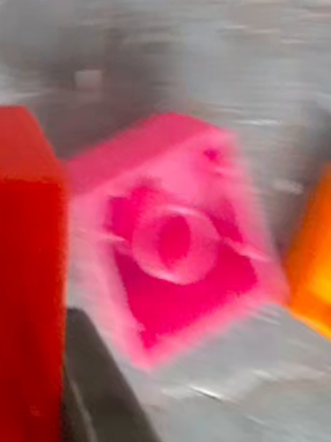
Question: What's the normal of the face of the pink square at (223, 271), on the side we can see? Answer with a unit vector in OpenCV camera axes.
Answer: (0.42, 0.29, -0.86)

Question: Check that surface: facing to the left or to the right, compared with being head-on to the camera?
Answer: To the right.

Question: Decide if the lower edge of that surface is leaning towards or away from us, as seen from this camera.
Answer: Away from us.

